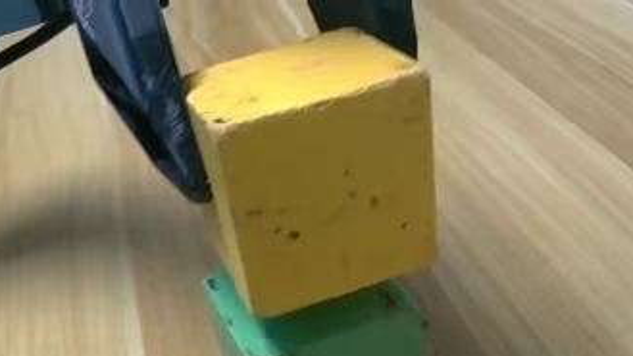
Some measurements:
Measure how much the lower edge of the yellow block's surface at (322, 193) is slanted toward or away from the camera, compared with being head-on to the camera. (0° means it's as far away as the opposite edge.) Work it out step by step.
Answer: Normal (right, down, forward): (0.30, 0.29, -0.91)
Result: 19° away from the camera.
